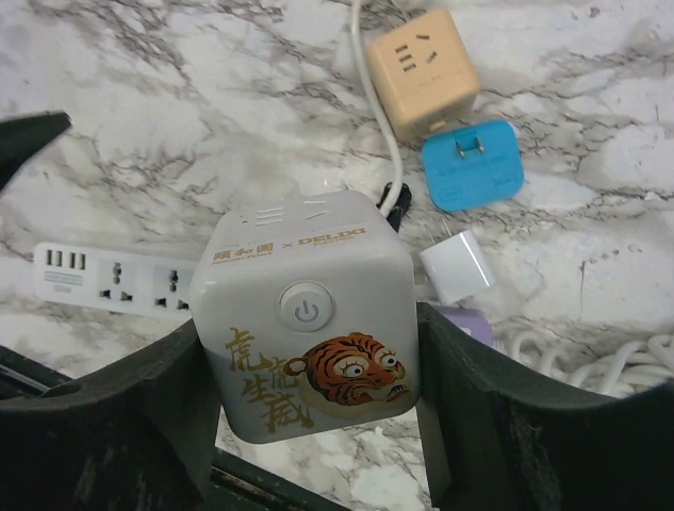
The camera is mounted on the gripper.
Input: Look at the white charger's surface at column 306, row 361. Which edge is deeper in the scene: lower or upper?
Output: lower
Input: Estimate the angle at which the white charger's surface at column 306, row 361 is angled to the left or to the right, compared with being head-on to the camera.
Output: right by 1°
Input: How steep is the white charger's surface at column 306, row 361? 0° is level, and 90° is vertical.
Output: 23°
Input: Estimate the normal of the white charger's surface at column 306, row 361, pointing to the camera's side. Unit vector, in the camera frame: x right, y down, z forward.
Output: x=0.07, y=0.35, z=-0.93
